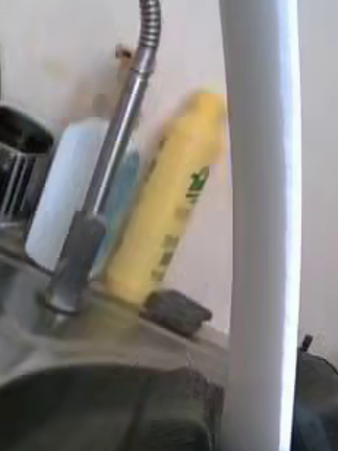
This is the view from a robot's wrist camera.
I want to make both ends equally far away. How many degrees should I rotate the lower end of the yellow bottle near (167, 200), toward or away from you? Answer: turn it 5 deg toward me
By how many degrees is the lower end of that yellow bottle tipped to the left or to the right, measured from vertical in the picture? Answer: 22 deg to the left
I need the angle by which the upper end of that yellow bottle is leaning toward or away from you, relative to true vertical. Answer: 1 deg away from me
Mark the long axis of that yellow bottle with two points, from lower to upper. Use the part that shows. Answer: (126, 300) and (212, 92)
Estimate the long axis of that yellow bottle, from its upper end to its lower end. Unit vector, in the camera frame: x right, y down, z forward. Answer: [-0.39, 0.91, 0.12]
